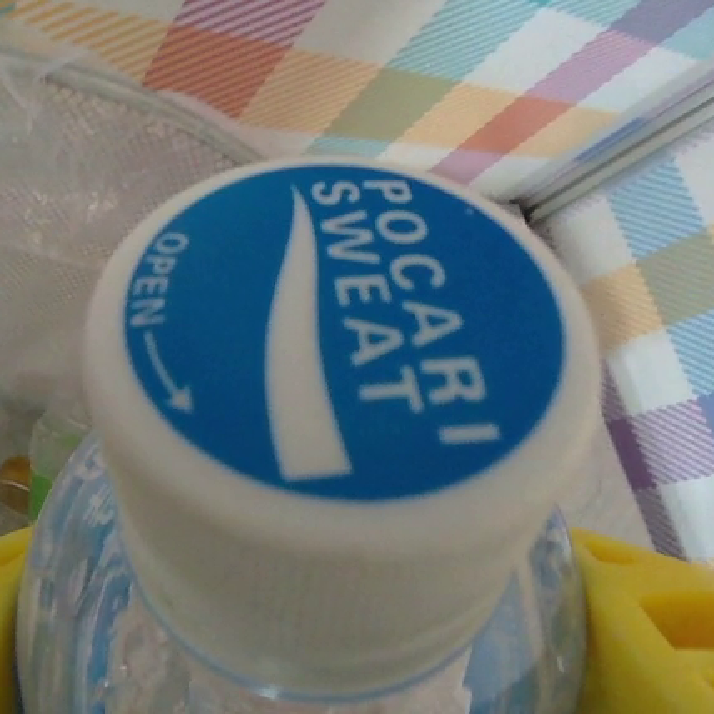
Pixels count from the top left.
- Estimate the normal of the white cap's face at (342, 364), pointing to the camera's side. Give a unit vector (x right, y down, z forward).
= x=0.09, y=-0.62, z=-0.78
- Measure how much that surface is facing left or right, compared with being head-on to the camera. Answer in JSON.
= {"direction": "right", "degrees": 6}
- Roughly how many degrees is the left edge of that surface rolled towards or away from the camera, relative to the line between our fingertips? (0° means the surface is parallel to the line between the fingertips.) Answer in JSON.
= {"direction": "towards", "degrees": 2}
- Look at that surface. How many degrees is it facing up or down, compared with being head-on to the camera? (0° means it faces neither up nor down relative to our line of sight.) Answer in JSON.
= {"direction": "up", "degrees": 38}
